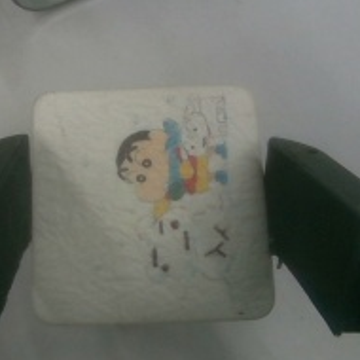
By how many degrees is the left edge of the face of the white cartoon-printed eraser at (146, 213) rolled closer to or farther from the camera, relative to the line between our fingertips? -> 1 deg farther from the camera
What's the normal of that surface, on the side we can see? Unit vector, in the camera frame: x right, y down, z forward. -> (0.16, -0.08, -0.98)
